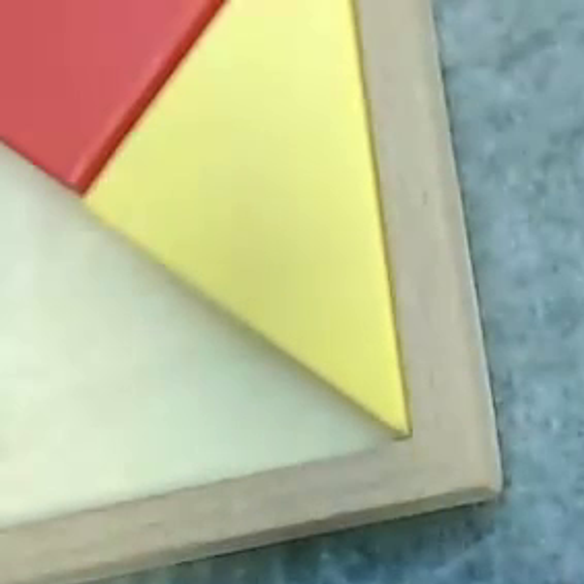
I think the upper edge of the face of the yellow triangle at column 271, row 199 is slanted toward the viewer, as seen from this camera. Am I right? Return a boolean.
False
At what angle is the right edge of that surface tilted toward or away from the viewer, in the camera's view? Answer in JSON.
{"direction": "toward", "degrees": 30}
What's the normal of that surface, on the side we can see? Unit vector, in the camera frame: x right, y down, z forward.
(-0.45, -0.34, -0.82)
